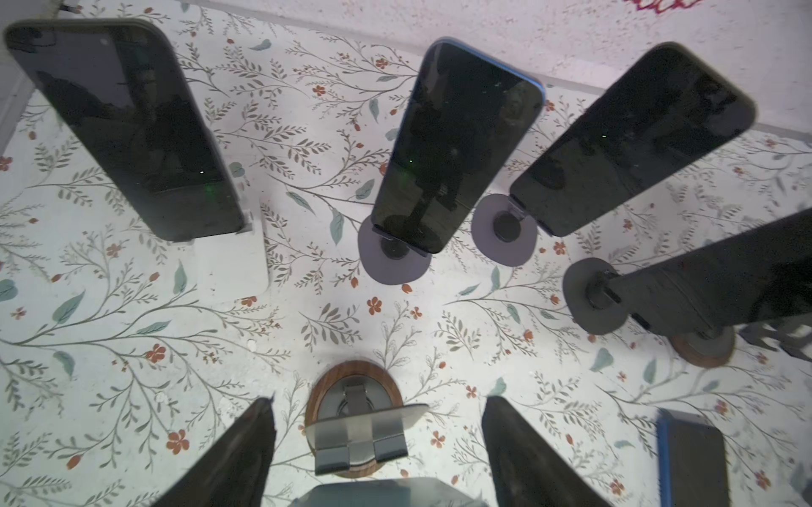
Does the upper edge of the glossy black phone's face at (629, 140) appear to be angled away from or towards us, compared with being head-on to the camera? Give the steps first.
Normal (right, down, forward): x=-0.58, y=0.60, z=-0.55
Result: Towards
